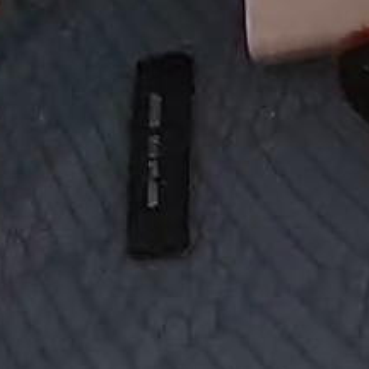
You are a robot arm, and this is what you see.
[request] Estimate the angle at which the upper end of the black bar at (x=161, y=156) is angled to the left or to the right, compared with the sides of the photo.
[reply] Right by 1 deg.
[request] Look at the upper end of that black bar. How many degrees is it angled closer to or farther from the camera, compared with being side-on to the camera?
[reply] Farther by 37 deg.
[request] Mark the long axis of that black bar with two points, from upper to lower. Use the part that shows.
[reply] (x=165, y=49) and (x=160, y=263)
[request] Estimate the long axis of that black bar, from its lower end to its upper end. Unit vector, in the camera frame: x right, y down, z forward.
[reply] x=0.01, y=-0.81, z=0.59
